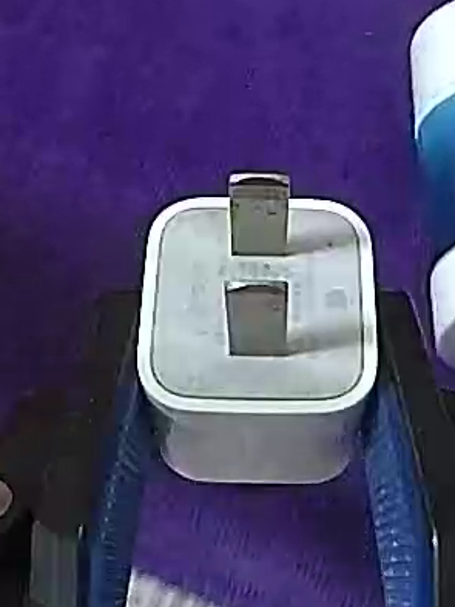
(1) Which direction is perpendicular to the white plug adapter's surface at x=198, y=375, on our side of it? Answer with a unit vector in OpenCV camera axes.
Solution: (0.06, -0.35, -0.93)
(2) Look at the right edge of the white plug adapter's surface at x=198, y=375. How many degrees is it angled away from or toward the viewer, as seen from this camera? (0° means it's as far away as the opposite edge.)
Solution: 2 degrees away from the viewer.
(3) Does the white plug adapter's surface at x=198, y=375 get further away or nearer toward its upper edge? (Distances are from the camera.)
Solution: Further away.
